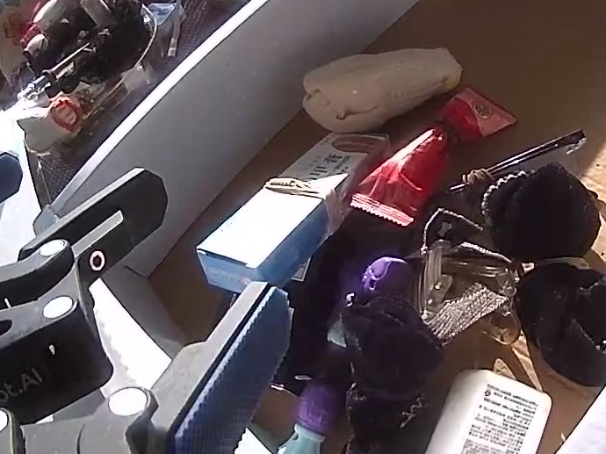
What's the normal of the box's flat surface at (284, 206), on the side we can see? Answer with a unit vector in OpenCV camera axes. x=-0.19, y=-0.82, z=-0.54
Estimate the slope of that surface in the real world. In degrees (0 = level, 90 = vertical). 30 degrees.
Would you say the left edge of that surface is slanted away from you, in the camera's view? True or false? True.
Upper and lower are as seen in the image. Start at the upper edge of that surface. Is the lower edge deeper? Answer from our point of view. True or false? False.
